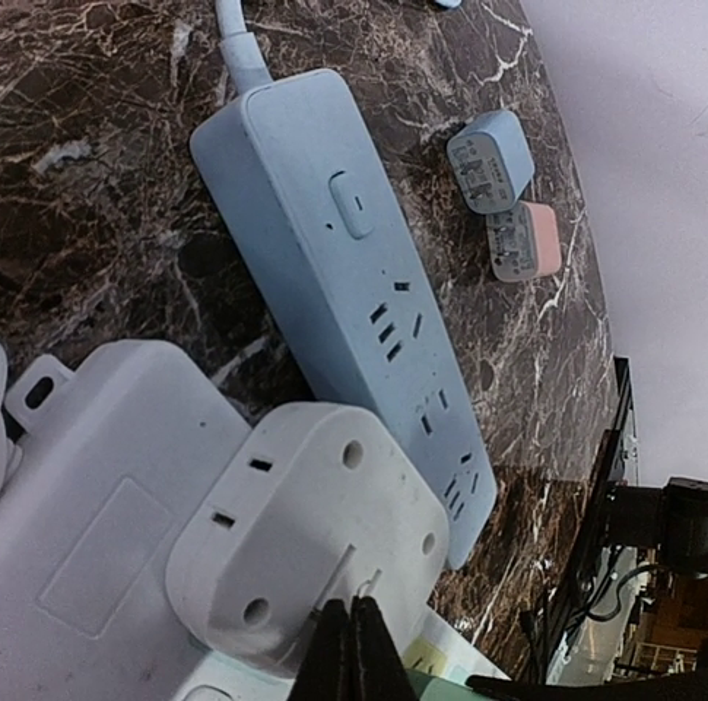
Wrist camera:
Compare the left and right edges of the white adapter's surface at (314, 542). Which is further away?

the right edge

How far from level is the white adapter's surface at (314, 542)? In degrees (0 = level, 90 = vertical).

3°

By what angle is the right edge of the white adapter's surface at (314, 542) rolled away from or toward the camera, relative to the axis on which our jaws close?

45° away from the camera

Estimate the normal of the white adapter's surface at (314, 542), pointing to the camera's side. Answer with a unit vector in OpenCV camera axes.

[0.72, -0.01, -0.69]

